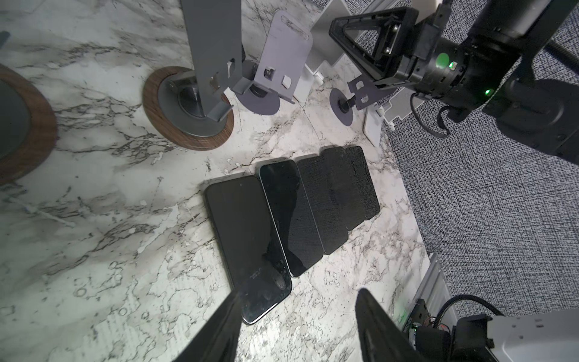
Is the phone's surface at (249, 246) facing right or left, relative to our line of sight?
Right
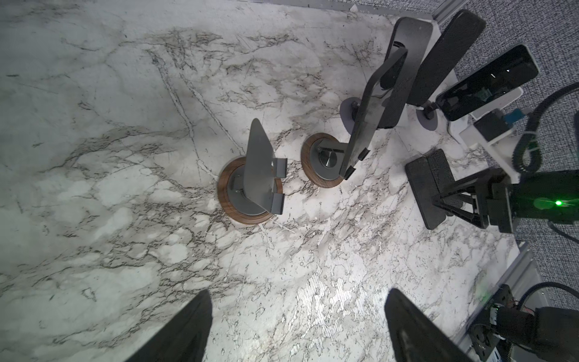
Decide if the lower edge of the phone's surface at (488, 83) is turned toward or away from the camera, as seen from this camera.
Away
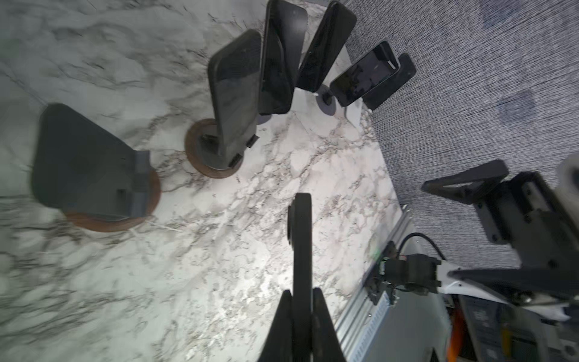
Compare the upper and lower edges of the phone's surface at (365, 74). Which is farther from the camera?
Lower
